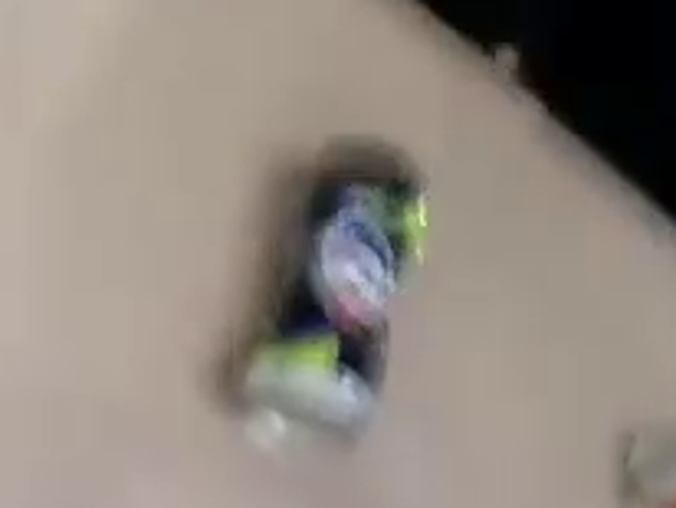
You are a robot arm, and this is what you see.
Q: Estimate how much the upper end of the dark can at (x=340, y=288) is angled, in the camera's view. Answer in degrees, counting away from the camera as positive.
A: 33
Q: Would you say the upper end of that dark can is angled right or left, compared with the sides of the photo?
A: right
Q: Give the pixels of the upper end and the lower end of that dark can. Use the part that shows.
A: (x=384, y=147) and (x=301, y=431)
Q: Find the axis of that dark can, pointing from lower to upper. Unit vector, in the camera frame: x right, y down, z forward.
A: (0.24, -0.79, 0.56)
